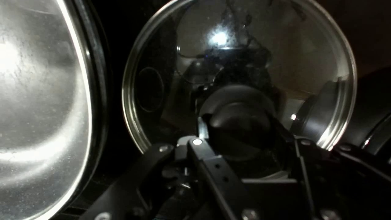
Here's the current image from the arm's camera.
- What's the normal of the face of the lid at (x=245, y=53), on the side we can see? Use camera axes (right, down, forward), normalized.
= (-0.06, 0.39, -0.92)
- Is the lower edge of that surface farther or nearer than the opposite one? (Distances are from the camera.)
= farther
